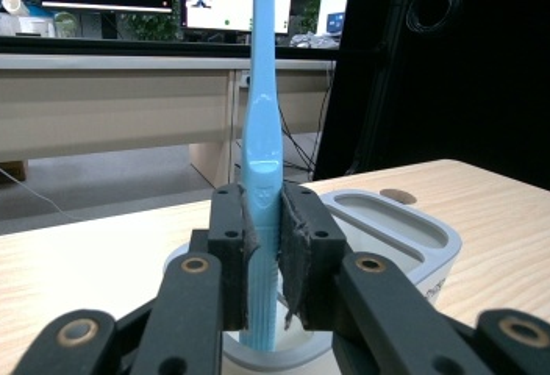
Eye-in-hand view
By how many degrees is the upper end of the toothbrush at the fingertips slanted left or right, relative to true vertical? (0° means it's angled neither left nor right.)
left by 6°

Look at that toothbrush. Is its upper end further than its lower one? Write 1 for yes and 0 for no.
0

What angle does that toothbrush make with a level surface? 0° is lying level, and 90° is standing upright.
75°

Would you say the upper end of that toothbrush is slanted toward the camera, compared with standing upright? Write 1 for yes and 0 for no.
0

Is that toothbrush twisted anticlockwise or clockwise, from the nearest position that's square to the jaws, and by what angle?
anticlockwise by 2°

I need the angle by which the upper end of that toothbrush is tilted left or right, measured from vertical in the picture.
0°

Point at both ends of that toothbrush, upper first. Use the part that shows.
(262, 0) and (264, 351)

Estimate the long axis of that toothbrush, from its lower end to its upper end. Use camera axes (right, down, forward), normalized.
[0.00, -0.98, -0.18]

